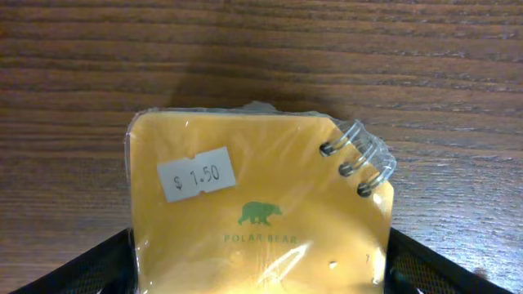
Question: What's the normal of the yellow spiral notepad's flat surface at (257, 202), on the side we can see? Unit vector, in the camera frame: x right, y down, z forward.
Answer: [0.03, 0.11, -0.99]

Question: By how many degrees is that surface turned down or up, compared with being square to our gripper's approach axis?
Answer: 20 degrees up.

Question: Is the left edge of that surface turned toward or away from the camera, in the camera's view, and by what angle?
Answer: 1 degree toward.

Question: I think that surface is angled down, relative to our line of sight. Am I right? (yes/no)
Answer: Yes.

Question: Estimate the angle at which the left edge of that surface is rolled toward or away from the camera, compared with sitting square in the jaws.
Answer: 2 degrees toward.

